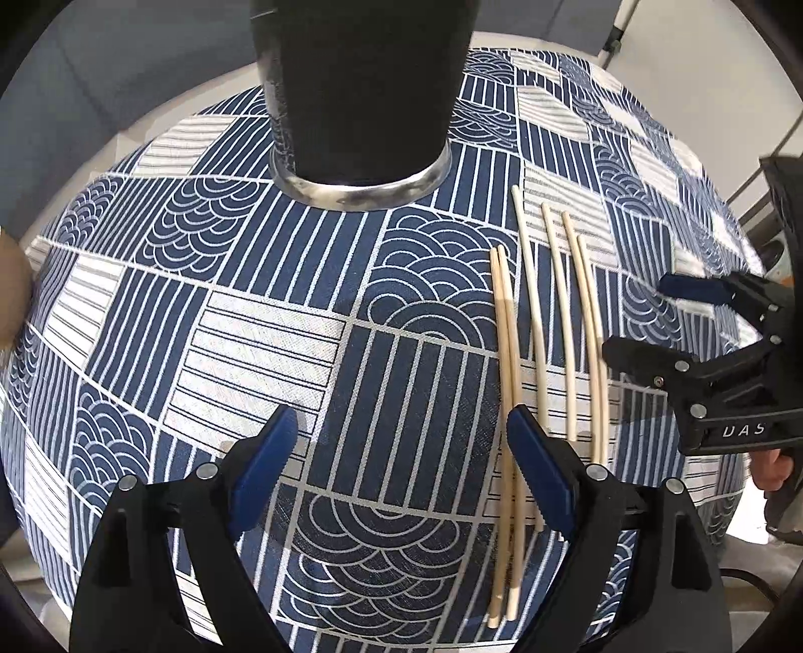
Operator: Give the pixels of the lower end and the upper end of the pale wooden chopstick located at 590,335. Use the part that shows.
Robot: 594,463 and 565,210
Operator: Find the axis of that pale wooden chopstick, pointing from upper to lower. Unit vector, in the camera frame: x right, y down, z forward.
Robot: (-0.07, 0.94, -0.33)
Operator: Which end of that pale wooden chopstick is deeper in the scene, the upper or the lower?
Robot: upper
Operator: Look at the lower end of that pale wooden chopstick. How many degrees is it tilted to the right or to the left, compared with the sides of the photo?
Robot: 7° right
